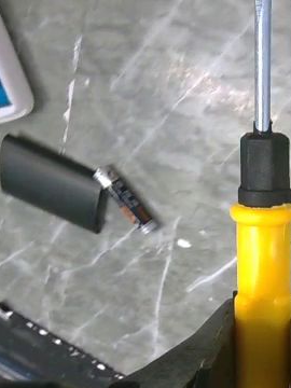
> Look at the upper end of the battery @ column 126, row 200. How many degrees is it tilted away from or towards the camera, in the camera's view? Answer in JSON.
{"direction": "away", "degrees": 6}
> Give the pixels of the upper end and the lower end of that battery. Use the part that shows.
column 98, row 168 and column 153, row 230
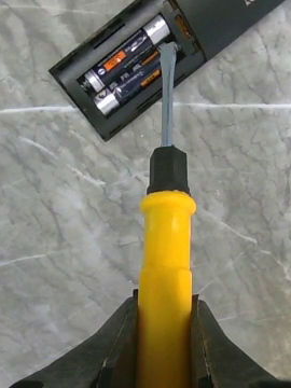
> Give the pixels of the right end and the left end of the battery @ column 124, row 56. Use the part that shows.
column 165, row 21 and column 85, row 90
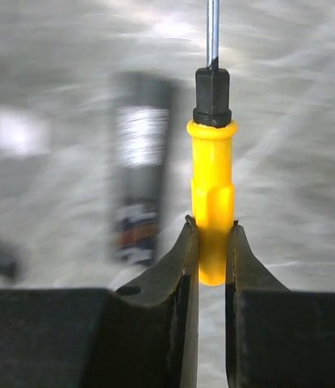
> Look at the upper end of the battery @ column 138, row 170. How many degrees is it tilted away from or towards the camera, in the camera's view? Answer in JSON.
{"direction": "towards", "degrees": 12}
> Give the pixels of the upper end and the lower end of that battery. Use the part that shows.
column 146, row 73 and column 131, row 265
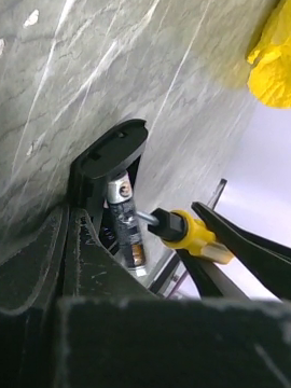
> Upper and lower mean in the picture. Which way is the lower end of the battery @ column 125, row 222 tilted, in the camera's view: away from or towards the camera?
Away.
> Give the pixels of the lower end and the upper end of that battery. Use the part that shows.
column 135, row 271 and column 115, row 174
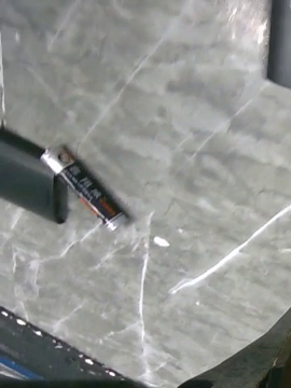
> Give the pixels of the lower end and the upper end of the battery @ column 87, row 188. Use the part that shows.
column 122, row 225 and column 49, row 148
